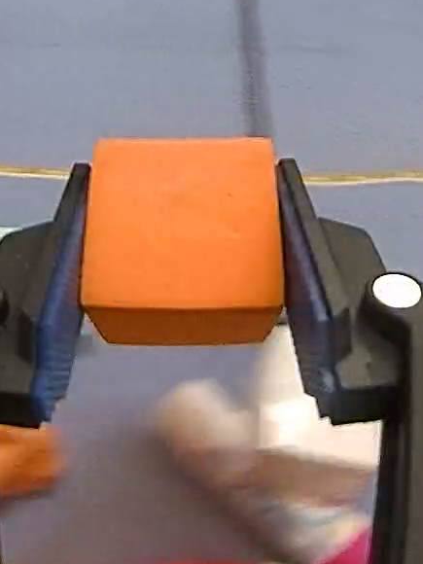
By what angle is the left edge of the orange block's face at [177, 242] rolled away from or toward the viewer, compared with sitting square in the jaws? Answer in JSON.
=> {"direction": "away", "degrees": 4}
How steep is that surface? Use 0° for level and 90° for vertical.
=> 9 degrees
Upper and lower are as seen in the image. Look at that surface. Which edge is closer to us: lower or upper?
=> Lower
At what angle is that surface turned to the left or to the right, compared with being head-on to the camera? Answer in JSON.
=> {"direction": "left", "degrees": 4}
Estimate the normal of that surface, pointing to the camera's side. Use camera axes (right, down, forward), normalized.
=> (-0.02, -0.24, -0.97)
